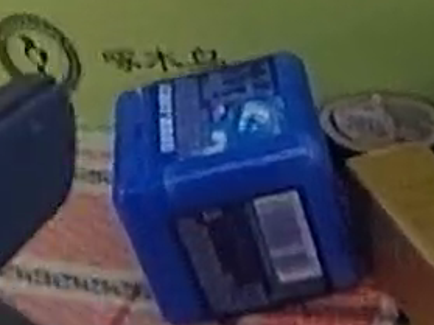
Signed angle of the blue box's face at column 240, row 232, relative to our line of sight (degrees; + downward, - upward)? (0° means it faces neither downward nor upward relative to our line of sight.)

38

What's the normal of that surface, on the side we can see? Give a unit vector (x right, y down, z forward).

x=0.04, y=0.57, z=-0.82

